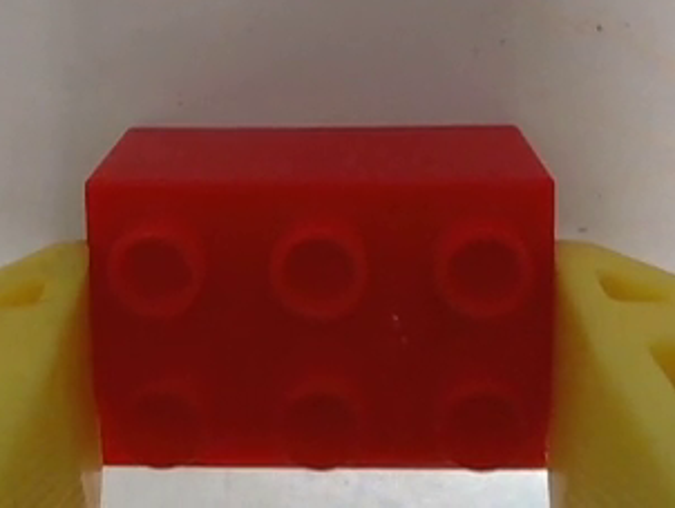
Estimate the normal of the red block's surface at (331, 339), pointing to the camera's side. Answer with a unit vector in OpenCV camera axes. (0.01, 0.37, -0.93)
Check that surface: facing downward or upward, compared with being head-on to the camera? down
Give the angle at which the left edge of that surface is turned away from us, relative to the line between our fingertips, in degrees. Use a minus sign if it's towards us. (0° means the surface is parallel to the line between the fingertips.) 0
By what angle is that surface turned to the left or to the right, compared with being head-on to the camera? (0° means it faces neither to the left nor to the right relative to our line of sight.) 0°
